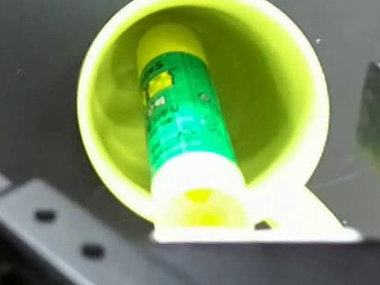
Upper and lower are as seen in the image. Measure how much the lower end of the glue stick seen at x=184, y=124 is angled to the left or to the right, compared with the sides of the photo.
9 deg right
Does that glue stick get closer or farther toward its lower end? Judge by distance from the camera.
Closer
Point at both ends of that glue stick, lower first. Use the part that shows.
x=201, y=231 and x=167, y=23
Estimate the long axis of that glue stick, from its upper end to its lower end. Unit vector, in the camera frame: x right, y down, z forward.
x=0.10, y=0.63, z=-0.77
